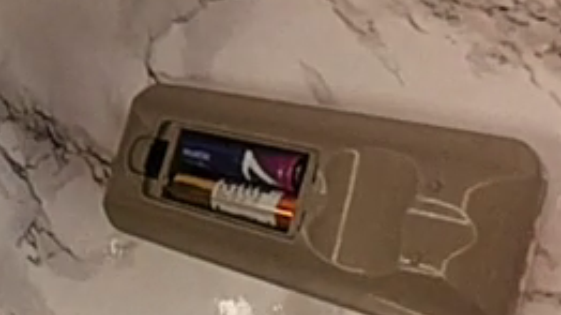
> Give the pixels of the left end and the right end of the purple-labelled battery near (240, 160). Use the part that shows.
(177, 148) and (303, 173)
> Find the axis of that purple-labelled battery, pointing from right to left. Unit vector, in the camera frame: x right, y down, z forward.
[-0.81, -0.15, 0.57]
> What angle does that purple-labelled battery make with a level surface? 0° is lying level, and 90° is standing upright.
2 deg
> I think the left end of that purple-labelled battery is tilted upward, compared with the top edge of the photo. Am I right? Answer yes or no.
yes
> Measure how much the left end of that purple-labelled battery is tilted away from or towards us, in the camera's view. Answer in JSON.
{"direction": "away", "degrees": 38}
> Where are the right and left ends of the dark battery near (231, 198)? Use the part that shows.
(295, 213) and (167, 183)
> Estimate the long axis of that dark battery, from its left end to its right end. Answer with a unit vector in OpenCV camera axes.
[0.83, 0.15, -0.53]
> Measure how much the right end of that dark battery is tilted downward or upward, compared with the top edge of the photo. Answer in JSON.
{"direction": "down", "degrees": 13}
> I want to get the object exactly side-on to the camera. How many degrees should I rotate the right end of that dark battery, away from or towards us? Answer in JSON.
{"turn": "away", "degrees": 35}
